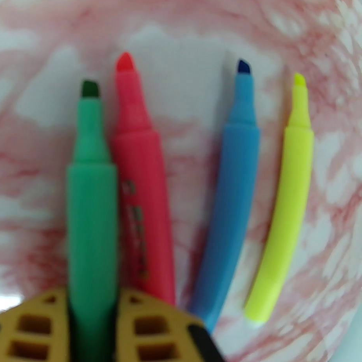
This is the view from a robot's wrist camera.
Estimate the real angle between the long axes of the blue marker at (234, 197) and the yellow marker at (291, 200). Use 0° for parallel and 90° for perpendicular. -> 0 degrees.
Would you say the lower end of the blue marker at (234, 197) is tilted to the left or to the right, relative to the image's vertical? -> To the left.
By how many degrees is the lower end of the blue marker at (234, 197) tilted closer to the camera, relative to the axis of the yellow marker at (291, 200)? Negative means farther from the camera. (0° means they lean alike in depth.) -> 0
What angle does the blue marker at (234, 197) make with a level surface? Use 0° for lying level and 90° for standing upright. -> 2 degrees.
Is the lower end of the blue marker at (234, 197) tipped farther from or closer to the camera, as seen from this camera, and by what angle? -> Farther from the camera by 8 degrees.
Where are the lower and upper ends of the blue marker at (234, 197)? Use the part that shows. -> (197, 329) and (244, 59)
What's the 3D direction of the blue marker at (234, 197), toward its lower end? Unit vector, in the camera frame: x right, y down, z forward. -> x=-0.14, y=0.99, z=0.08
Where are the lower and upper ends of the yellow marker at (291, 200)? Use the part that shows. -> (252, 321) and (298, 73)
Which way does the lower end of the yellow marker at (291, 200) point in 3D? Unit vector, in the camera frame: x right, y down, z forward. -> x=-0.15, y=0.99, z=0.09
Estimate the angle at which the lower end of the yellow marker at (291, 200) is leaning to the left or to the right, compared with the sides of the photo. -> To the left by 11 degrees.
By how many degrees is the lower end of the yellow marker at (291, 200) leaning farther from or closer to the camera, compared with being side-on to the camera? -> Farther from the camera by 6 degrees.
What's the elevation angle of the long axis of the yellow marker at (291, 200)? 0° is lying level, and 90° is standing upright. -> 2 degrees.
